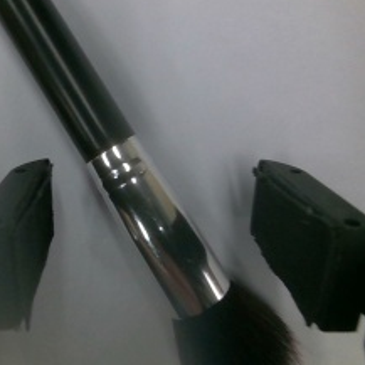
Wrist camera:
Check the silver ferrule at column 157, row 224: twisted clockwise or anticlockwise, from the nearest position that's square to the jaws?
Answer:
Anticlockwise
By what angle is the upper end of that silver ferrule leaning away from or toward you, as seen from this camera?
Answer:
10 degrees toward me
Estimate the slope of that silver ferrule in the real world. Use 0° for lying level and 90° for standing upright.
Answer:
4 degrees
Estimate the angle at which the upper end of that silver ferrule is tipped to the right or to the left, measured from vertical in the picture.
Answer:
32 degrees to the left
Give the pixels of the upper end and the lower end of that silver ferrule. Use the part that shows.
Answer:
column 109, row 148 and column 209, row 307
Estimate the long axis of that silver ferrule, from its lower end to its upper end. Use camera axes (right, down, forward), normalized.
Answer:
x=-0.53, y=-0.84, z=-0.10
